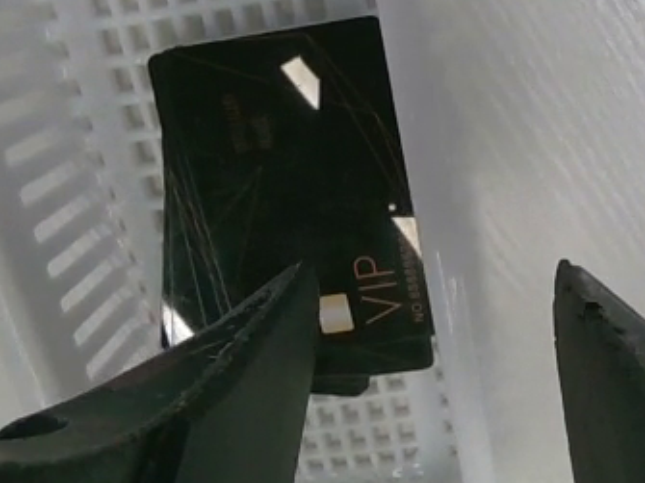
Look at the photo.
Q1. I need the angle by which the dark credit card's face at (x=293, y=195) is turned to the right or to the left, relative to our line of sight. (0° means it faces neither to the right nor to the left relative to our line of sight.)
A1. left by 14°

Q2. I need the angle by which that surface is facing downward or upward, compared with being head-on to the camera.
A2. down by 20°

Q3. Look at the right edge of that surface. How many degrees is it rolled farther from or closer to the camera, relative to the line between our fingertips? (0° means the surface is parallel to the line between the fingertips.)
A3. closer by 2°

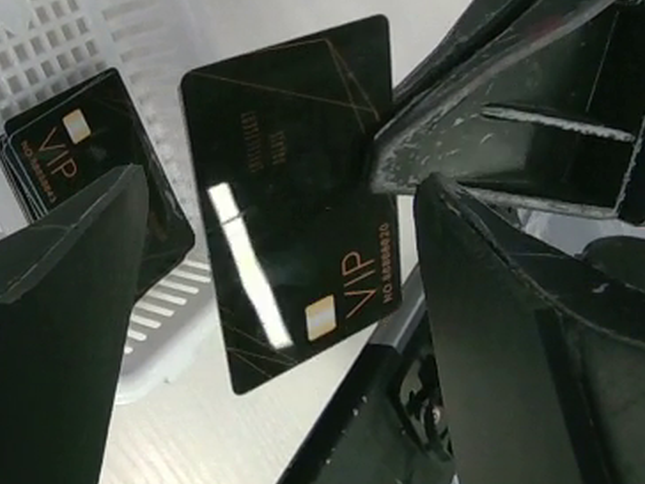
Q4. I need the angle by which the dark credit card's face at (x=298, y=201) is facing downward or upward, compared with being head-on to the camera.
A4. down by 25°

